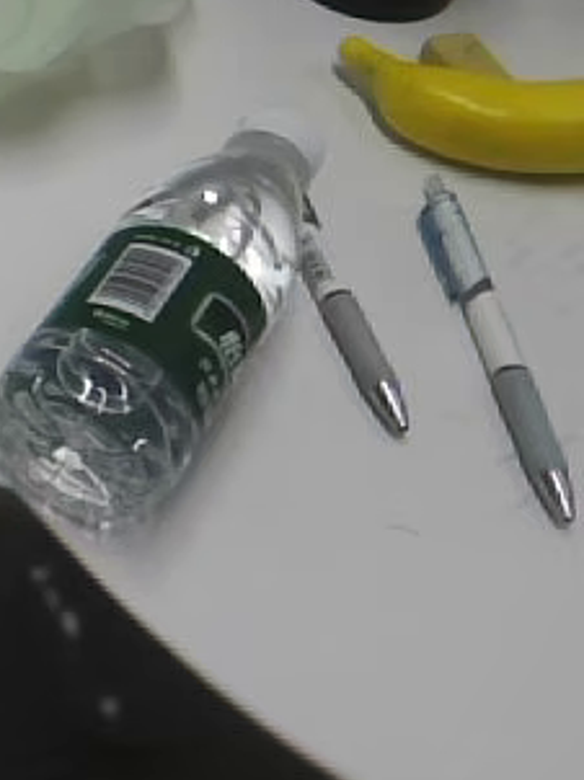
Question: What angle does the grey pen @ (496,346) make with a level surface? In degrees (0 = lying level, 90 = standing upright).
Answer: 1°

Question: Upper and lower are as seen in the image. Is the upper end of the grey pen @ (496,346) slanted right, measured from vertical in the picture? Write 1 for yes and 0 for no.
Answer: 0

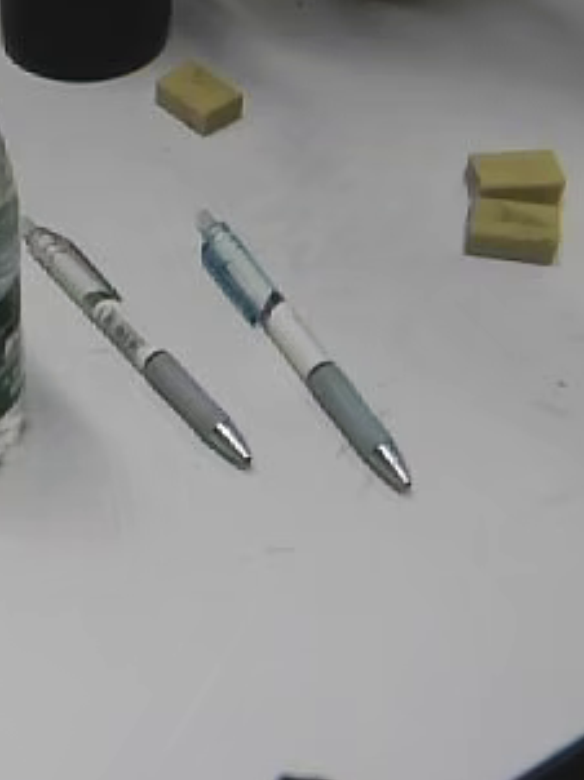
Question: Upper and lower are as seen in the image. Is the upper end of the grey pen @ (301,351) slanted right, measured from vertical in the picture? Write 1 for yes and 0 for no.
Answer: 0

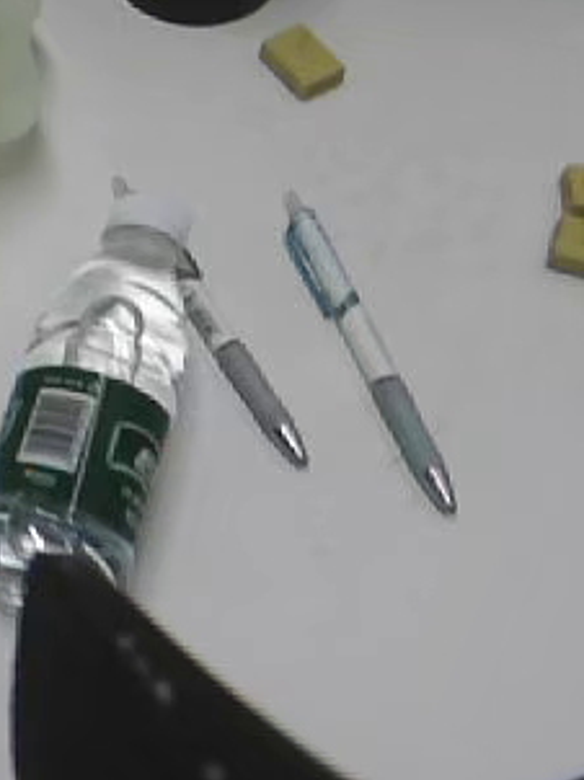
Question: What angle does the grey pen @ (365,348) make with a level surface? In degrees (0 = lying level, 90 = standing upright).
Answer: 0°

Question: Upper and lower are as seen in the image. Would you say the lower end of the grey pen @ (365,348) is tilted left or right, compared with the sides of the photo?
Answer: right

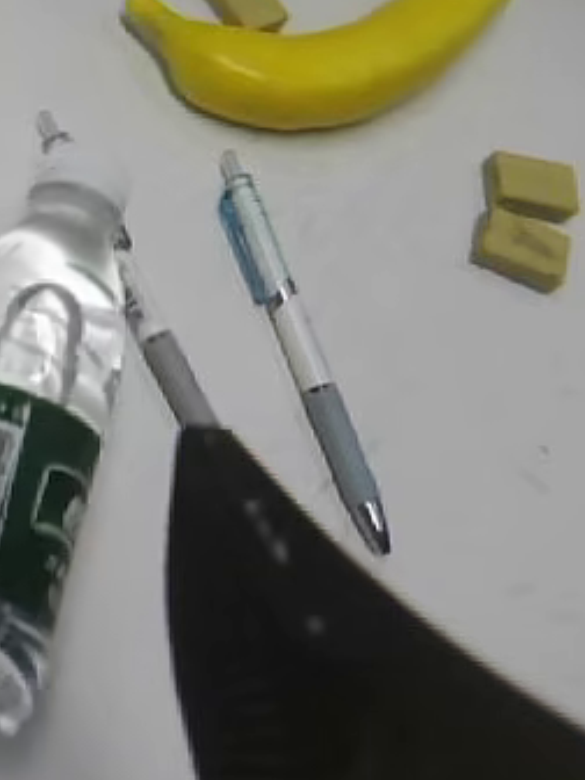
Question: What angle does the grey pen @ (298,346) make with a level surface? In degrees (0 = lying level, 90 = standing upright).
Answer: 1°

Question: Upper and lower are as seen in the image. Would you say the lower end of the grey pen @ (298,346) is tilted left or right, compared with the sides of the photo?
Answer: right

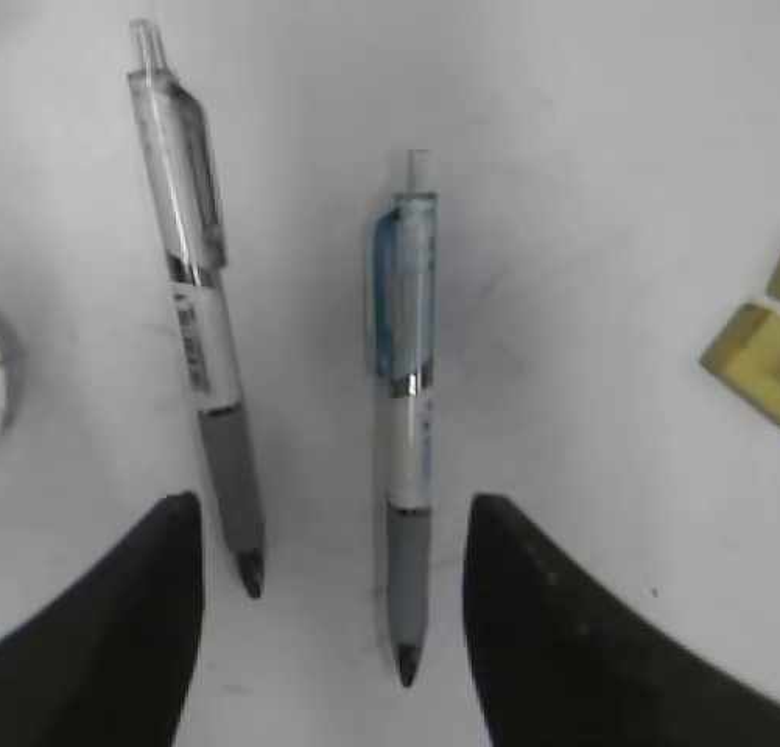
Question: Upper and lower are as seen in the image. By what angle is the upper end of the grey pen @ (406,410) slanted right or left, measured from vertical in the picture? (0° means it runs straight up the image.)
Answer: 1° left

